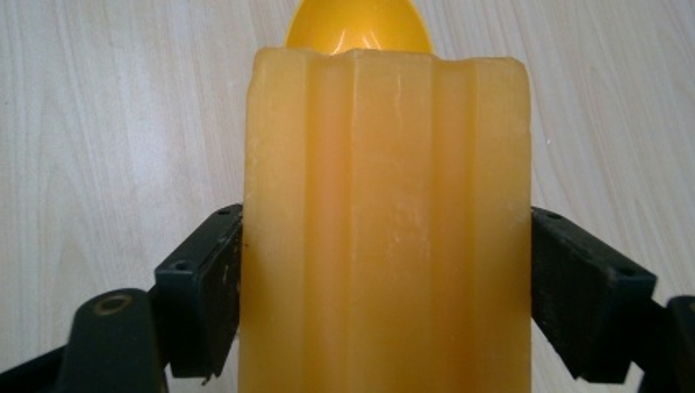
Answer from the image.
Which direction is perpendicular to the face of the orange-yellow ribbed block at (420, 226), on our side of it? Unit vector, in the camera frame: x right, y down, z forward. x=0.09, y=-0.05, z=-0.99
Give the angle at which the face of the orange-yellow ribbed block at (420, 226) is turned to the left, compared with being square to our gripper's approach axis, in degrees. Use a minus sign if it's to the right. -5
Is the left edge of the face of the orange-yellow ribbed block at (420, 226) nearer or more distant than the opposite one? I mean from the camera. nearer
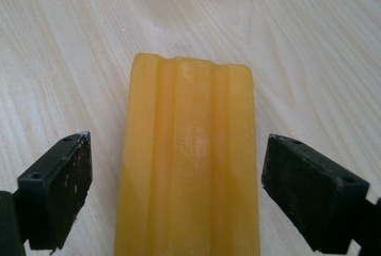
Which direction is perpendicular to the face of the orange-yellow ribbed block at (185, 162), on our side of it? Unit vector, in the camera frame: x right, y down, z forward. x=0.25, y=-0.22, z=-0.94
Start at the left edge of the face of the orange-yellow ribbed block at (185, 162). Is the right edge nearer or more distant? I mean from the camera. more distant
